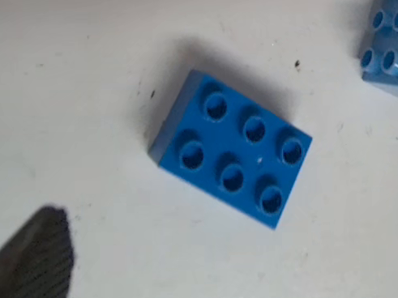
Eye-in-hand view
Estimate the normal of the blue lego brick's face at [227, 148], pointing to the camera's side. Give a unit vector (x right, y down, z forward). [0.26, 0.15, -0.95]
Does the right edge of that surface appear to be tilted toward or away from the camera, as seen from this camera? Away.
